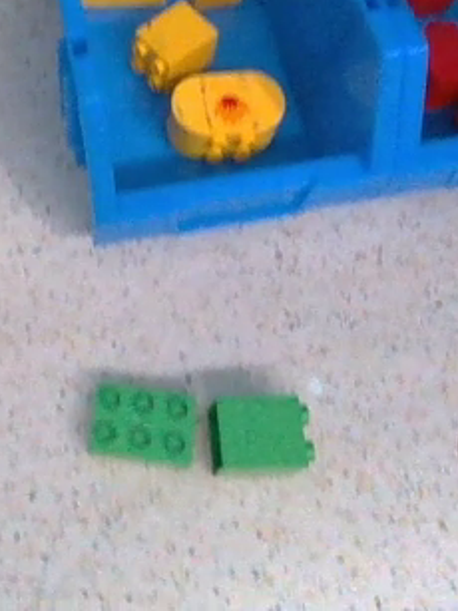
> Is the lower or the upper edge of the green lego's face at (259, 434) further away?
Upper
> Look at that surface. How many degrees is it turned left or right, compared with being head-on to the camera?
Right by 11 deg
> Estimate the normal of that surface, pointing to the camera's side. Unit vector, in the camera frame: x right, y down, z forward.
[0.16, -0.29, -0.94]
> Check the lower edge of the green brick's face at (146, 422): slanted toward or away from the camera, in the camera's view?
Toward
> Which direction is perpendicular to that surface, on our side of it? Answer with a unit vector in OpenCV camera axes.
[0.15, -0.28, -0.95]
